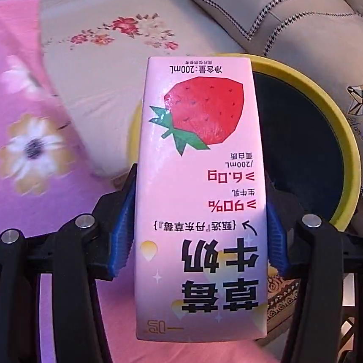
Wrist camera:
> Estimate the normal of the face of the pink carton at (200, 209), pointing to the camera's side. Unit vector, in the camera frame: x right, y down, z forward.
[-0.04, -0.21, -0.98]
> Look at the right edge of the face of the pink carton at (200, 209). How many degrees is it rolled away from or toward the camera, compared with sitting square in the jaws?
0 degrees
